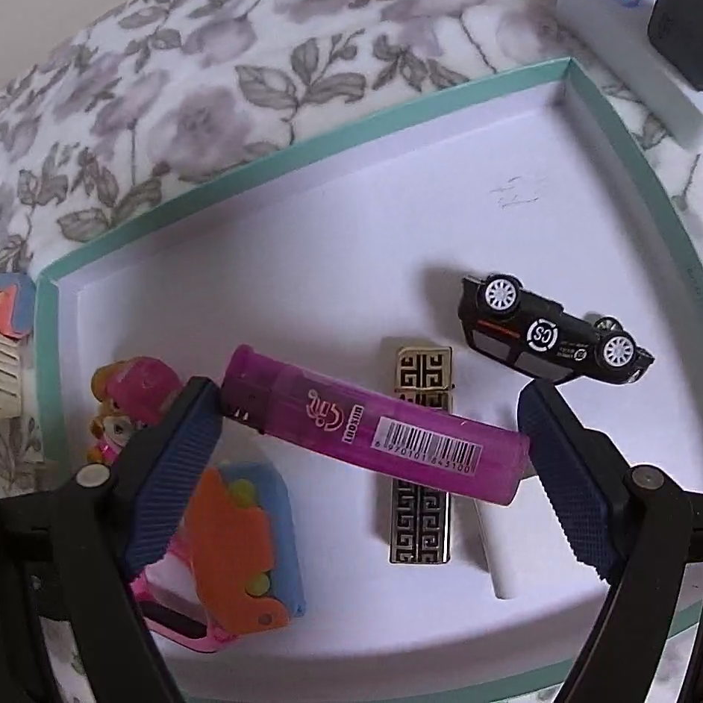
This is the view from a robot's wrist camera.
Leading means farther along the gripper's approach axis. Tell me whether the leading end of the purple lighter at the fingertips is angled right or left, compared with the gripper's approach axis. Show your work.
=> Ends: left (224, 372); right (523, 475)
Axis, right to left (right, down, forward): x=-0.93, y=-0.32, z=0.16
Fingers: x=0.03, y=-0.44, z=0.90
Result: Left.
